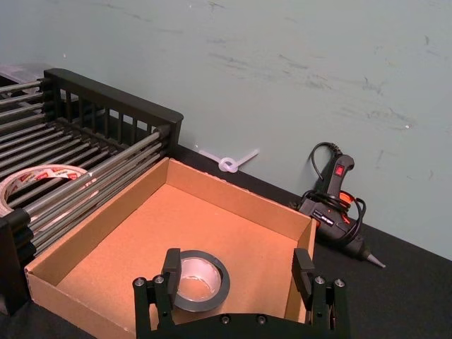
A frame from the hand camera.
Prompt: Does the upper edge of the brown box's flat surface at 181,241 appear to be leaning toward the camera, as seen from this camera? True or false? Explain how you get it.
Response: Normal (right, down, forward): (0.23, -0.82, -0.52)
Result: false

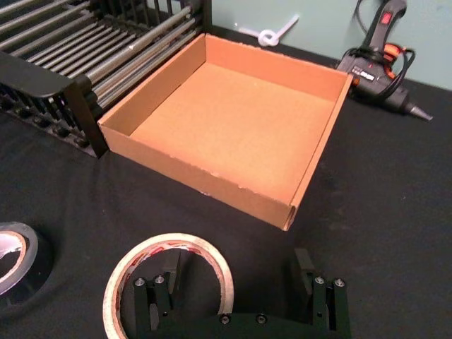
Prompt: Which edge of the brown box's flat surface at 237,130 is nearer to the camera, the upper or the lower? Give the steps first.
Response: Normal (right, down, forward): (0.00, -0.62, -0.78)
Result: lower

